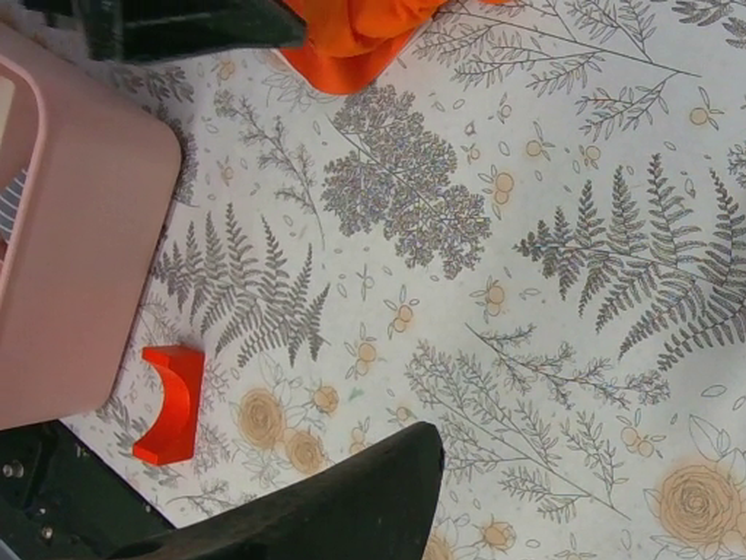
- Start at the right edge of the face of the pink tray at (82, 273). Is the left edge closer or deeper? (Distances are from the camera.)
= Closer
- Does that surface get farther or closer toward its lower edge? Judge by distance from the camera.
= Farther
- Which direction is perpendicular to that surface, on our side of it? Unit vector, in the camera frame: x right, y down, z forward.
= [0.75, 0.44, -0.49]
